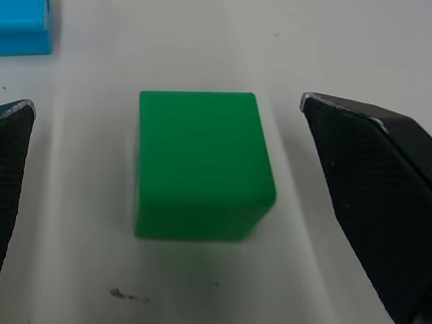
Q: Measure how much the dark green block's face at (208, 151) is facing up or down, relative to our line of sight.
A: Up by 29 degrees.
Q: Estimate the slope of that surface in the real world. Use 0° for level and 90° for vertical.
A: 2 degrees.
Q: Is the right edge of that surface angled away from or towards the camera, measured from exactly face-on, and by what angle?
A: Away by 13 degrees.
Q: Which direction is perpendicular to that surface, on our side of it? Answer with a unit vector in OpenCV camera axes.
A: [0.21, -0.45, -0.87]
